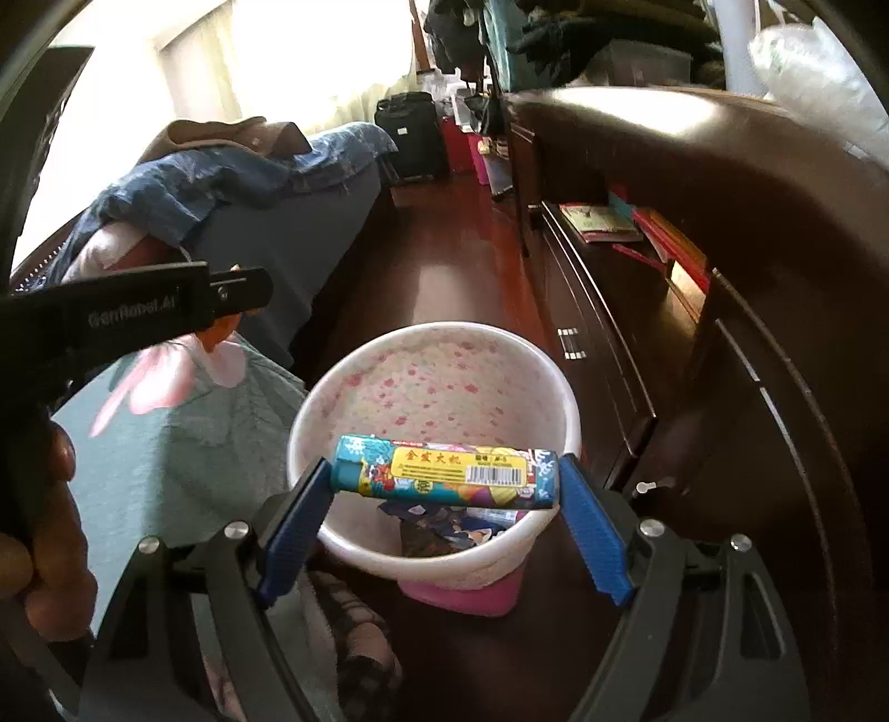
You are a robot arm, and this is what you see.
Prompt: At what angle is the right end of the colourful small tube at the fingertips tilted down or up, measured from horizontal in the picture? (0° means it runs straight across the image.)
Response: 5° down.

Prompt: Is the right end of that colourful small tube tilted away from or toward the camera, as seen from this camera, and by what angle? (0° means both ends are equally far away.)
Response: 3° away from the camera.

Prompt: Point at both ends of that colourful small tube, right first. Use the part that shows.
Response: column 559, row 482 and column 332, row 462

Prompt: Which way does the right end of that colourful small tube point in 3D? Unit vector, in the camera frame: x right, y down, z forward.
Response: (0.99, 0.10, 0.01)

